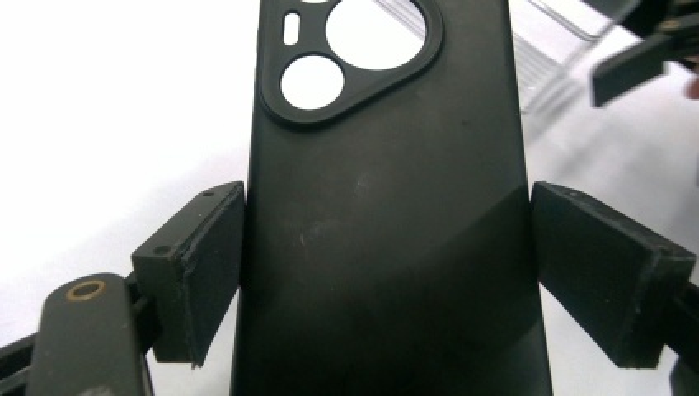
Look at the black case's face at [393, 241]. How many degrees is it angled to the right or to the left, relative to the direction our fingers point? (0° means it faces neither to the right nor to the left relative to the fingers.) To the left by 1°
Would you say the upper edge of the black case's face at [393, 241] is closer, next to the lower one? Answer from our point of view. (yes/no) No
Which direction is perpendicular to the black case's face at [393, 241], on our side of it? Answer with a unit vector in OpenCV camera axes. x=-0.01, y=-0.27, z=-0.96
